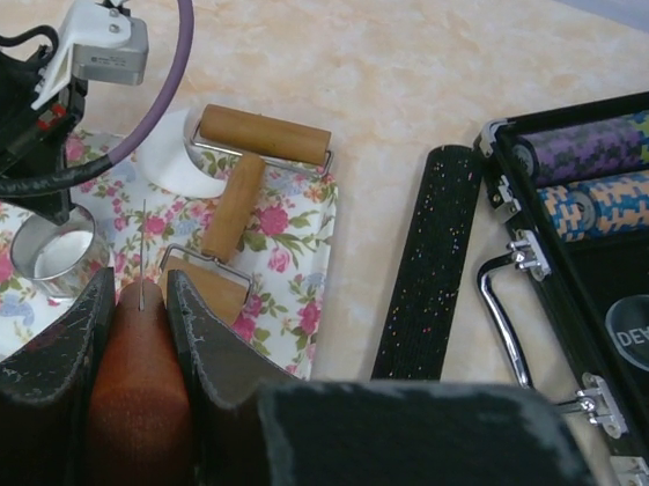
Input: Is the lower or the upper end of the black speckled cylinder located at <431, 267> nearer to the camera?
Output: lower
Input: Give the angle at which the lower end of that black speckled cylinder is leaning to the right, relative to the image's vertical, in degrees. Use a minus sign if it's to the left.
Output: -13
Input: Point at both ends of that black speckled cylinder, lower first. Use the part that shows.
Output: <403, 389> and <458, 145>
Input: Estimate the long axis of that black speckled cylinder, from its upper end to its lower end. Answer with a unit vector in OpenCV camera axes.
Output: (-0.27, 0.88, -0.39)
